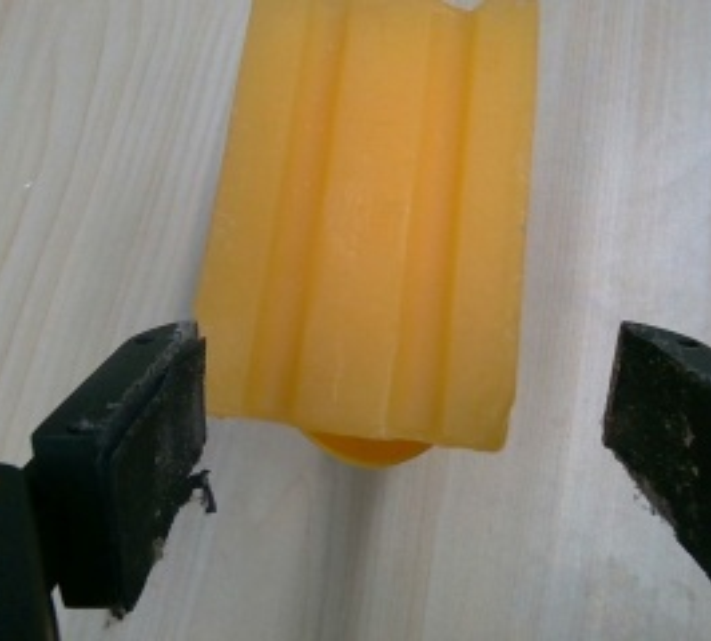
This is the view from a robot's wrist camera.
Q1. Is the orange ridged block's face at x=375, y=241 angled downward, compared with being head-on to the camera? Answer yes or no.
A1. no

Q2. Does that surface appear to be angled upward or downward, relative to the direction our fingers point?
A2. up

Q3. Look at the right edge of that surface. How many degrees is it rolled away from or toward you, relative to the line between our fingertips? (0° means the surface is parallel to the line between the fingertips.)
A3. toward by 5°

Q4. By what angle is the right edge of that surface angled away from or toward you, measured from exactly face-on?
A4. toward by 3°

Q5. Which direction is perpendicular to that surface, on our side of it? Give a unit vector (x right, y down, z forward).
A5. [-0.09, -0.21, -0.97]

